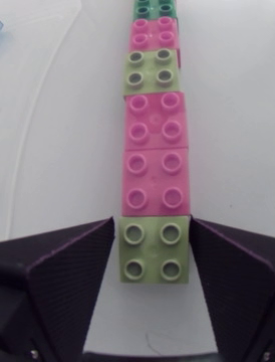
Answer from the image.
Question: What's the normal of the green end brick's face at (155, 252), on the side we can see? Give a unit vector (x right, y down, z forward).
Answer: x=-0.19, y=-0.12, z=-0.97

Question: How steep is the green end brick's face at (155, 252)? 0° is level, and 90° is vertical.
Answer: 4°

